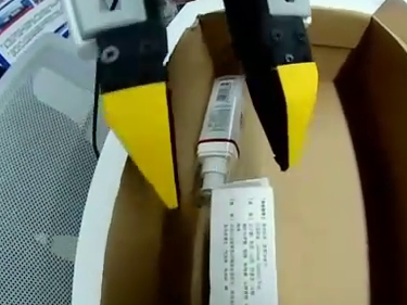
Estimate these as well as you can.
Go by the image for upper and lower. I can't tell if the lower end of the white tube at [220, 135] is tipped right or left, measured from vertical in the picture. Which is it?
left
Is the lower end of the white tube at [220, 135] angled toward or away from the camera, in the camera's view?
toward the camera
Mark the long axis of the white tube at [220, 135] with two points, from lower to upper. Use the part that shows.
[209, 197] and [233, 75]
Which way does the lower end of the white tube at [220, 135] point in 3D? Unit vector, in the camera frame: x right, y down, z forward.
x=-0.17, y=0.86, z=-0.49
